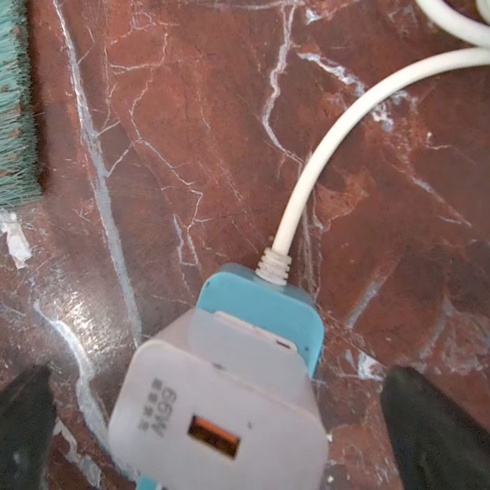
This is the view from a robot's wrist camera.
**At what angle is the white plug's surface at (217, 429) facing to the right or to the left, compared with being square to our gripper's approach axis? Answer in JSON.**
{"direction": "left", "degrees": 9}

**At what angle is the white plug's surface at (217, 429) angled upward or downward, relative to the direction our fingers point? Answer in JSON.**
{"direction": "up", "degrees": 37}

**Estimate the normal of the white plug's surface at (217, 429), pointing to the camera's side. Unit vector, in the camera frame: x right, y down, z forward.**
(-0.06, -0.01, -1.00)

